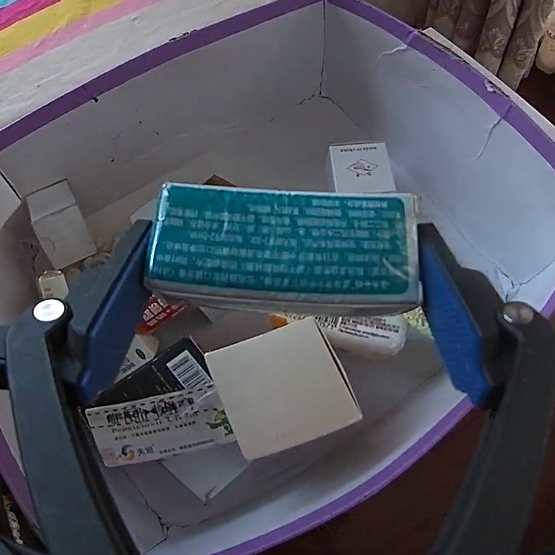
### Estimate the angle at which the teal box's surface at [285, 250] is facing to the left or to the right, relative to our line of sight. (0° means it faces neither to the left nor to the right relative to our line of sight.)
0°.

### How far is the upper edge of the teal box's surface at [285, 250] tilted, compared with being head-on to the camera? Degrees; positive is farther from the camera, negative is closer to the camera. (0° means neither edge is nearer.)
19

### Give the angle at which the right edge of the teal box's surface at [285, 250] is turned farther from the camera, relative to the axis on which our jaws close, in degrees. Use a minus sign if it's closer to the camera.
0

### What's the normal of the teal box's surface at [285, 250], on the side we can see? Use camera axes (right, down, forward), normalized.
[-0.01, -0.26, -0.97]

